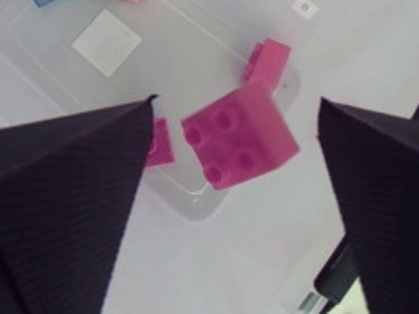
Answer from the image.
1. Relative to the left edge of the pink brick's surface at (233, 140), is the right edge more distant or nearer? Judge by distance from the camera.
Nearer.
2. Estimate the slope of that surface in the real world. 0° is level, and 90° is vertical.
28 degrees.
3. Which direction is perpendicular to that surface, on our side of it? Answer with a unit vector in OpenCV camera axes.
x=-0.35, y=0.20, z=-0.91
